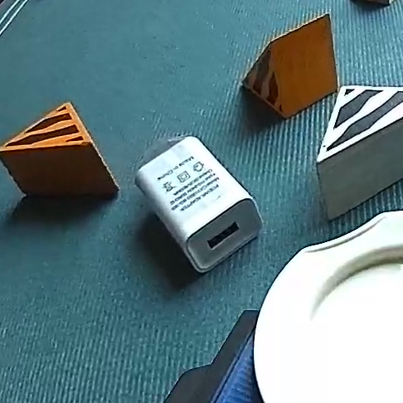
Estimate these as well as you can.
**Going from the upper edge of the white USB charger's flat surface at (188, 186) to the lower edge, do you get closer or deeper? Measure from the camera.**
Closer

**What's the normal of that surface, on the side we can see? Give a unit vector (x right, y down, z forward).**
x=-0.31, y=-0.62, z=-0.72

